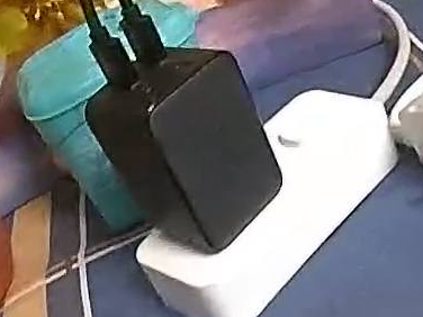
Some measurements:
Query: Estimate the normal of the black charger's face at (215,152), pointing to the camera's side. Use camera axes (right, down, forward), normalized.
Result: x=0.65, y=0.17, z=-0.74
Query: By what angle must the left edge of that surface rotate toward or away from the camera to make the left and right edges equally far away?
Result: turn it away from the camera by 42°
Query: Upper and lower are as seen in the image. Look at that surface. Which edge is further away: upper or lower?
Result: the lower edge
